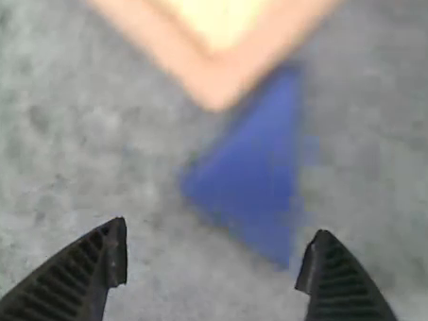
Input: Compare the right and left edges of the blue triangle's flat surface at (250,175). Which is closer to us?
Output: The left edge
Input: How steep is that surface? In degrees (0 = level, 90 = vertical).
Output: 3 deg
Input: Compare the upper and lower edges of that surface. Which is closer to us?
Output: The upper edge
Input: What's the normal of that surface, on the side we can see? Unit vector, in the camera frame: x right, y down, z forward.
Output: x=0.12, y=0.48, z=-0.87
